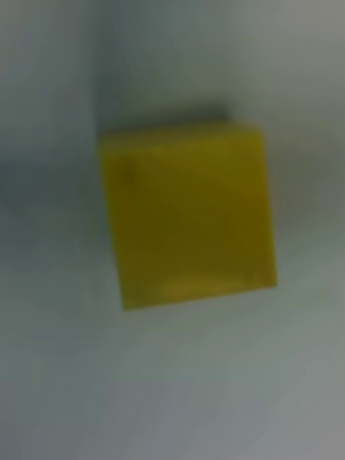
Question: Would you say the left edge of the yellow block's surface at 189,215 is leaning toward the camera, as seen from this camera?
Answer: yes

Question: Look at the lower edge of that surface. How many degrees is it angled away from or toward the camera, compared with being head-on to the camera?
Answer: away from the camera by 11 degrees

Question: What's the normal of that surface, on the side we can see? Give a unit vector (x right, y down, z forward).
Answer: (0.14, 0.20, -0.97)

